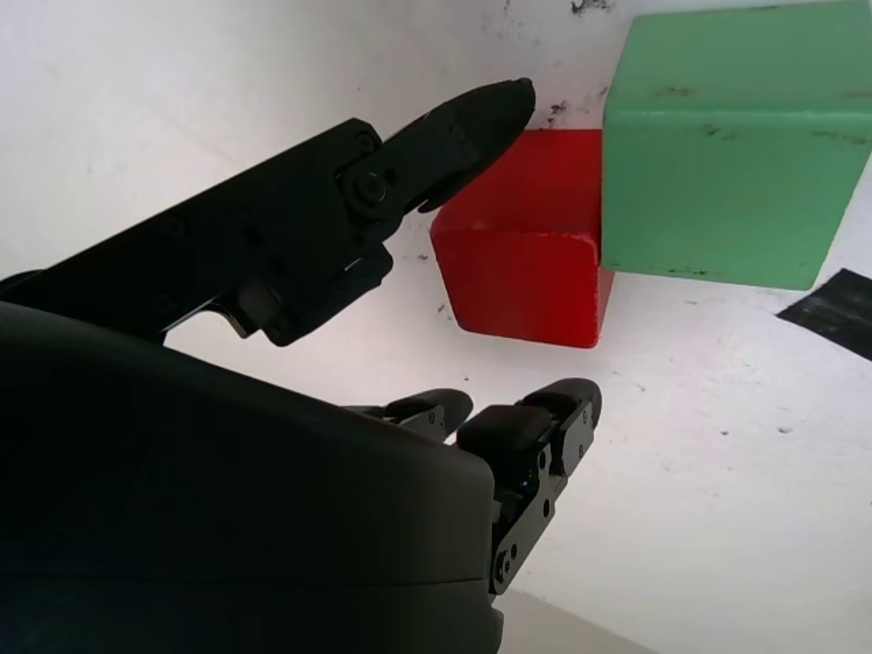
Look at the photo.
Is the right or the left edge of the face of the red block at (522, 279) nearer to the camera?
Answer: Right
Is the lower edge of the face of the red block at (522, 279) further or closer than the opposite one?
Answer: Further
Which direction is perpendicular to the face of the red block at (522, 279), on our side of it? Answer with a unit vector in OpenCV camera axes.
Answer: x=-0.36, y=0.73, z=-0.58
